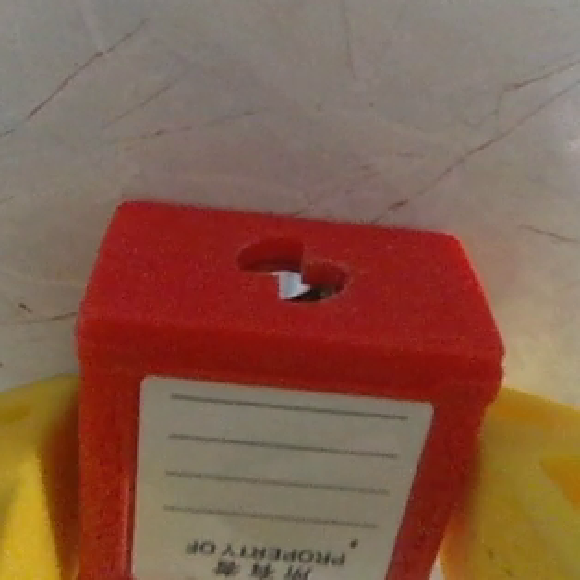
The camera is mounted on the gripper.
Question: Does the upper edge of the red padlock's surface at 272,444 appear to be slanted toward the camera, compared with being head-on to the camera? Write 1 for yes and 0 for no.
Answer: 1

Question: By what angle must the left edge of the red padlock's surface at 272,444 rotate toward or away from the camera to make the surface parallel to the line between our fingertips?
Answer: Turn it 1 deg toward the camera.

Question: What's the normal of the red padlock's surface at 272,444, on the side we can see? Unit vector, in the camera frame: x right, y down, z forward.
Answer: x=0.03, y=0.60, z=-0.80

